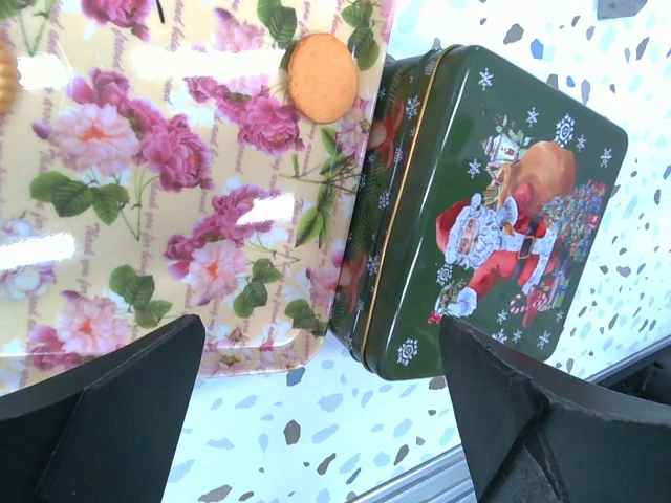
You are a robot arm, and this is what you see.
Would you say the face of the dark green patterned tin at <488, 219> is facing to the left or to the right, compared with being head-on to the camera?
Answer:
right
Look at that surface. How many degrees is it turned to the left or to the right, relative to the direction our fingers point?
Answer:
32° right
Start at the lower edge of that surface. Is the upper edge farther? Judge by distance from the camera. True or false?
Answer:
false
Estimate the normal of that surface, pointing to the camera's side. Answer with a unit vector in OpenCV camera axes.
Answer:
(0.48, 0.28, -0.83)
